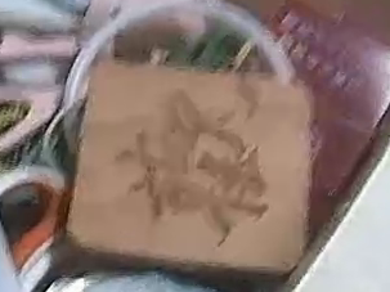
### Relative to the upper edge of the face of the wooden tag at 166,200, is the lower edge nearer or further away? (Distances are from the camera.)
Nearer.

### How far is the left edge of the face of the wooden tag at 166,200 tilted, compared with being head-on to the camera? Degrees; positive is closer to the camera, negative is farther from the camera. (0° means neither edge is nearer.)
4

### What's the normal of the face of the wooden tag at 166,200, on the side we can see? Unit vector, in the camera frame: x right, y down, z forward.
[0.10, -0.35, -0.93]

